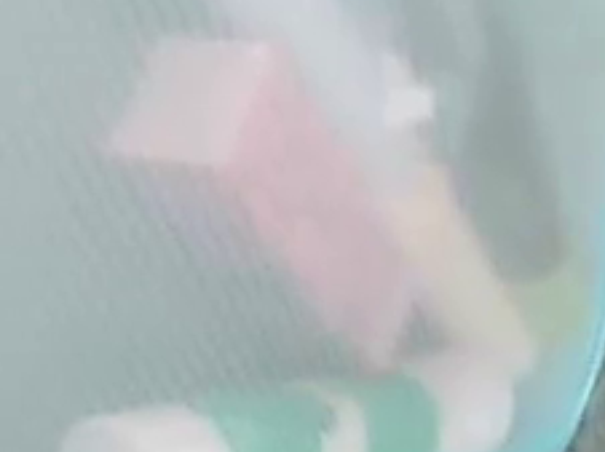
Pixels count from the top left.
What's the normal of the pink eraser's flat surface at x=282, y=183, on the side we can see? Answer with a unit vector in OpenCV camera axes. (0.52, -0.12, -0.85)
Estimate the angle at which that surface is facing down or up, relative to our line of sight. up by 10°
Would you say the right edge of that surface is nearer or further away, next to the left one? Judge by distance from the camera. further away
